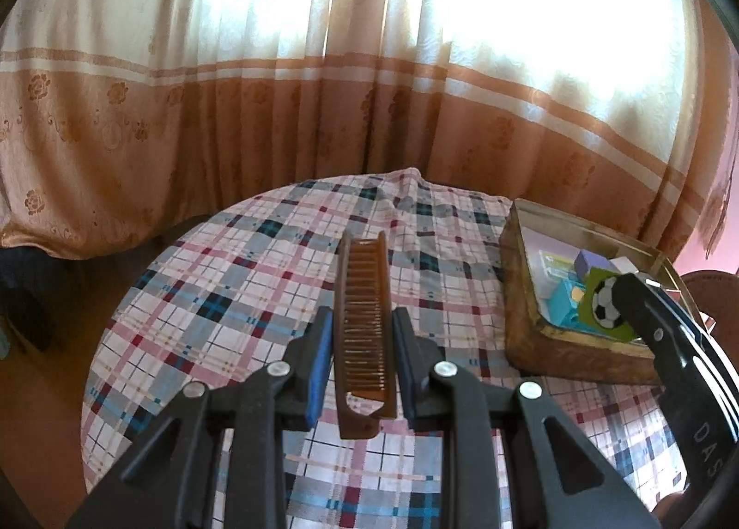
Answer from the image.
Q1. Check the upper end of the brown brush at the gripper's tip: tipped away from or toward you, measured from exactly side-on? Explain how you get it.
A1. Ends: upper <359, 231>; lower <368, 439>
Axis, lower to upper (right, down, forward): [-0.05, -0.81, 0.58]
Result: away

